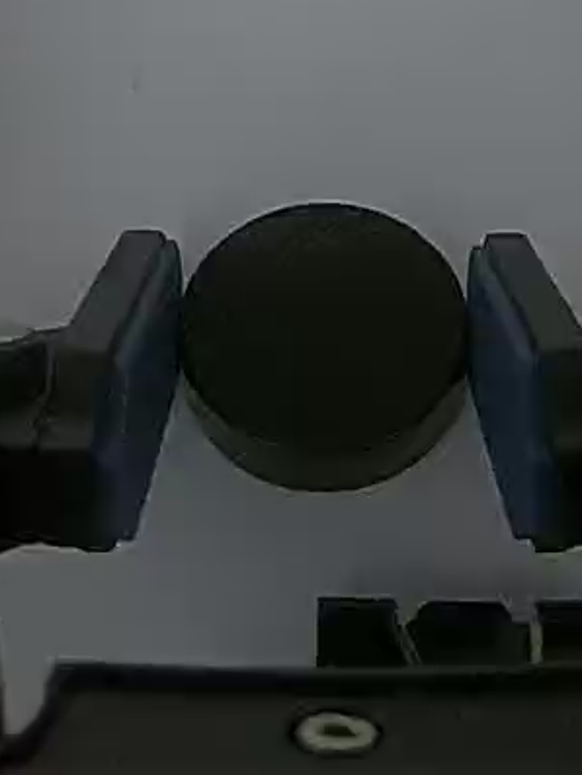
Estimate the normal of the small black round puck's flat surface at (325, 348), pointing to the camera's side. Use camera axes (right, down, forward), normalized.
(-0.08, -0.36, -0.93)
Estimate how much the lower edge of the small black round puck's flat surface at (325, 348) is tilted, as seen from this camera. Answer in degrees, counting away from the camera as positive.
-22
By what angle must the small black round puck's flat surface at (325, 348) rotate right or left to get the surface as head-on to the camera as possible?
Turn it 4 deg right.
